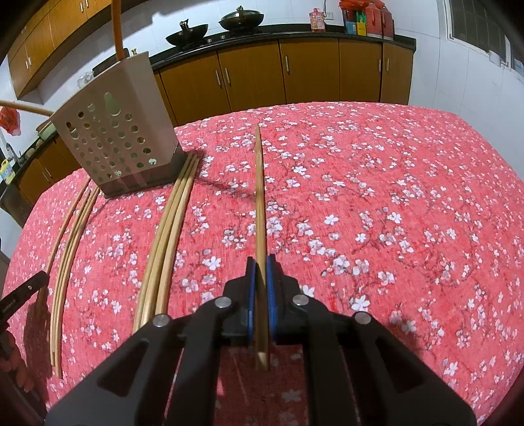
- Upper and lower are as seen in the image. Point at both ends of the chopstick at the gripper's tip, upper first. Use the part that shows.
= (259,124) and (262,370)
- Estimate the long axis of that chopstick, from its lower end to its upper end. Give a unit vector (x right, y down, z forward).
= [-0.02, -0.76, 0.66]
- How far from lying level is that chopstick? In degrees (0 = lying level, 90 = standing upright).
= 1 degree
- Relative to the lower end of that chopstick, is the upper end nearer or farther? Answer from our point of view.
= farther
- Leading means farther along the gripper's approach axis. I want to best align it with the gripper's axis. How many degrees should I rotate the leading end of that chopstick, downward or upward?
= turn it down by 34 degrees
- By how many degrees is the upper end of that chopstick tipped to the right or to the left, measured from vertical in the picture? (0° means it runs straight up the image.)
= left by 1 degree
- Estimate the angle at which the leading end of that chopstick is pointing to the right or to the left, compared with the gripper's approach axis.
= left by 1 degree
